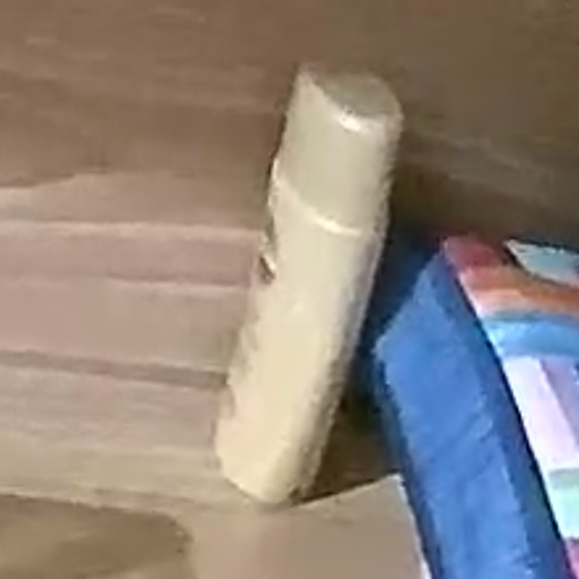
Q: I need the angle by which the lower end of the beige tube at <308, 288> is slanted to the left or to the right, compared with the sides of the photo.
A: Left by 12 degrees
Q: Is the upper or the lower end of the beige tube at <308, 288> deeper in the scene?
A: Lower
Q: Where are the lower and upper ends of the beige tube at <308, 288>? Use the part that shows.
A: <255, 505> and <348, 69>
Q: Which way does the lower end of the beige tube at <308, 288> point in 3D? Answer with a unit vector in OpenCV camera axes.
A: [-0.20, 0.87, 0.45]
